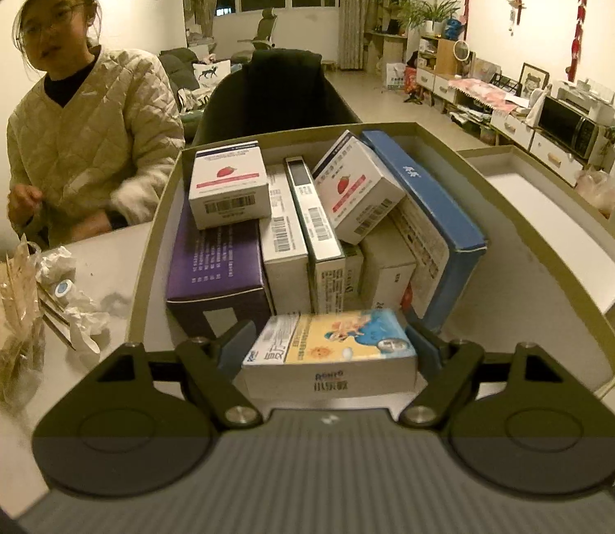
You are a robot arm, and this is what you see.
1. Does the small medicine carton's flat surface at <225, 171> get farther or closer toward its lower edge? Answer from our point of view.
closer
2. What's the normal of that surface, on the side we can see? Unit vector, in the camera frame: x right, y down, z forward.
[0.02, -0.66, -0.75]
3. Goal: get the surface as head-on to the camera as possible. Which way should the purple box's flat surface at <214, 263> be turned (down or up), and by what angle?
turn it 42° down
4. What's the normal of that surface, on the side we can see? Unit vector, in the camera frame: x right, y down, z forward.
[-0.04, -0.64, -0.77]
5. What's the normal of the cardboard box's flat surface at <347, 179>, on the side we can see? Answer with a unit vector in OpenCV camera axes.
[-0.77, -0.27, -0.58]
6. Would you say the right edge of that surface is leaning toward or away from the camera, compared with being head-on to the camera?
toward
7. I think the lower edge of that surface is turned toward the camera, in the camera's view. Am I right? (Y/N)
Y
